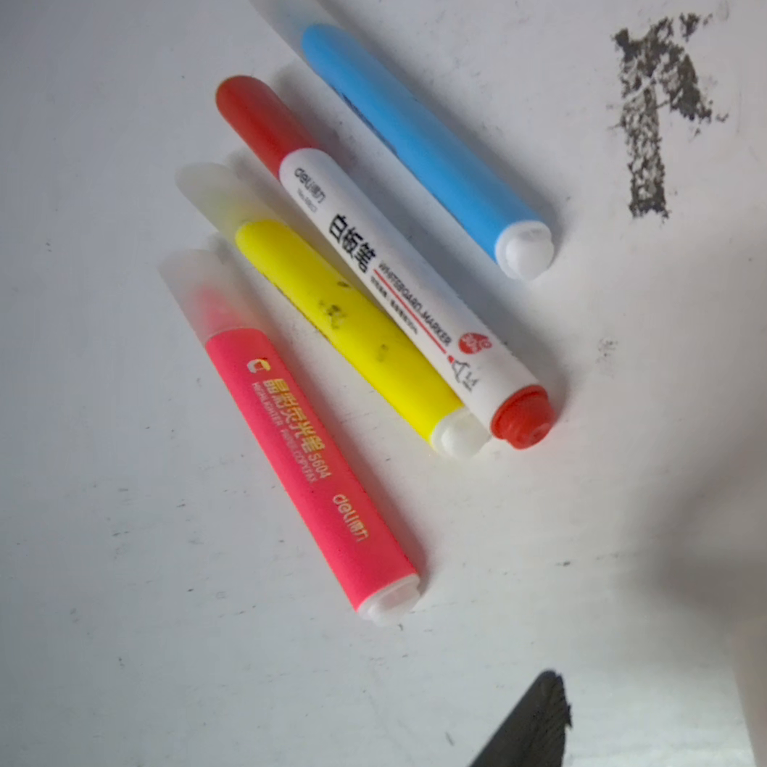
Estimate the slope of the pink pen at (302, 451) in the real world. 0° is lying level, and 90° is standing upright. 1 degree.
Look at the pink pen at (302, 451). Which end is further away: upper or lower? The upper end.
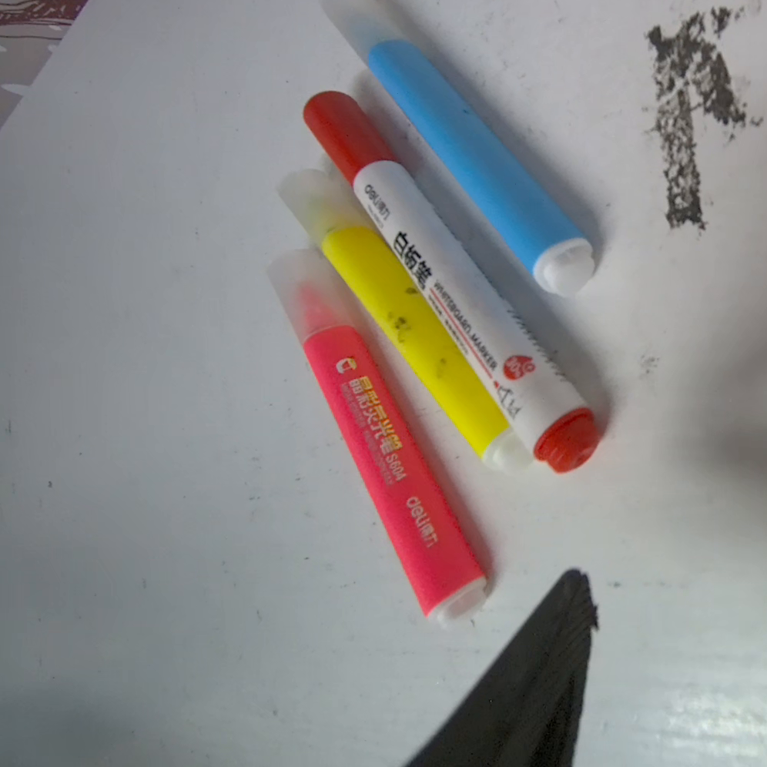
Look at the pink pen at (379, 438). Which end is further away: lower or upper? The upper end.
